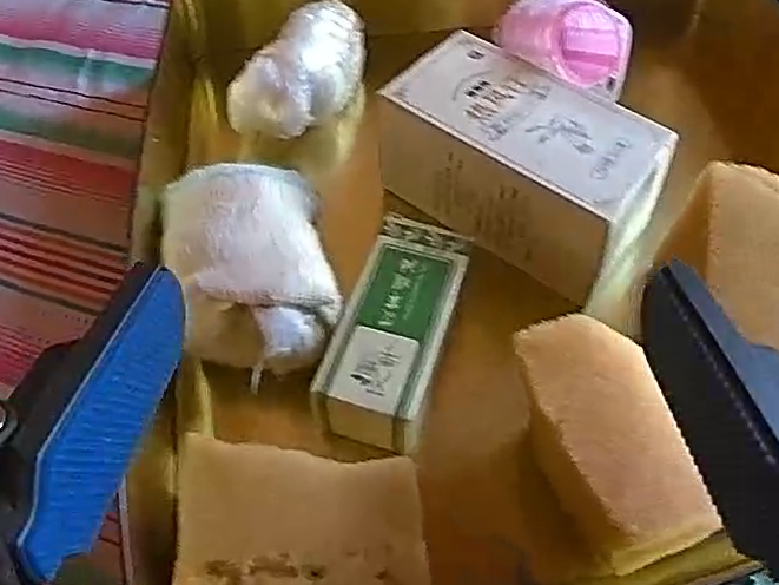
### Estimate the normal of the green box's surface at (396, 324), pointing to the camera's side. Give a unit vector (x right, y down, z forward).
x=0.01, y=-0.53, z=-0.85

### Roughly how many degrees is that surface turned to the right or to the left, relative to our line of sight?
1° to the right

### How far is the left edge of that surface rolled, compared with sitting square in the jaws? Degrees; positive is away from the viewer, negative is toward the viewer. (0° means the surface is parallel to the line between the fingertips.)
-1

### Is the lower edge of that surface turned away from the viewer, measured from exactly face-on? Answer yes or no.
no

